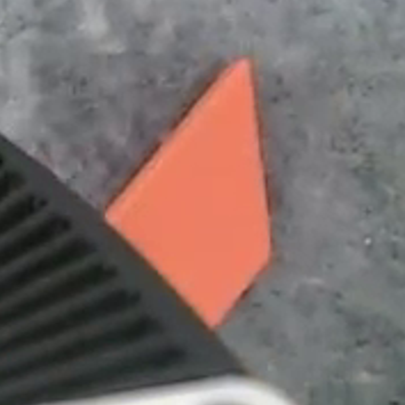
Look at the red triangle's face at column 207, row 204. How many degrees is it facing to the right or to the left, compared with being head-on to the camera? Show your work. Normal (right, down, forward): [0.26, -0.01, -0.96]
Result: to the right by 15°
